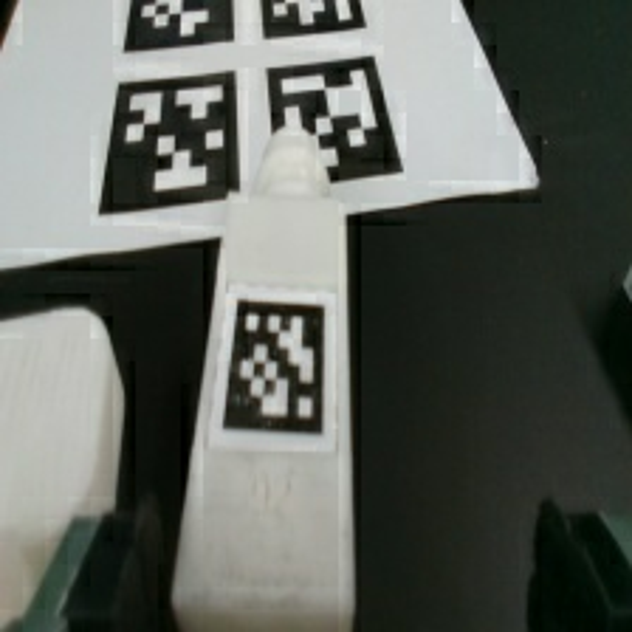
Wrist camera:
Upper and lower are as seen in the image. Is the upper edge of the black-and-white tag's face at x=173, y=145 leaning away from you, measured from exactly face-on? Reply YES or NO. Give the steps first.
Normal (right, down, forward): [0.01, -0.68, -0.74]
Result: YES
